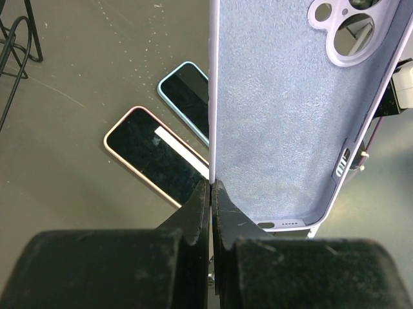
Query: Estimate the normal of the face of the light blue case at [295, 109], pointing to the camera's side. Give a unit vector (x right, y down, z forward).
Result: x=0.03, y=0.61, z=-0.79
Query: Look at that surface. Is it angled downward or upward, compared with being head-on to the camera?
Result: down
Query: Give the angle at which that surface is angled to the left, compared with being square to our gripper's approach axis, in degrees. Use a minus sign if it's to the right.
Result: -3
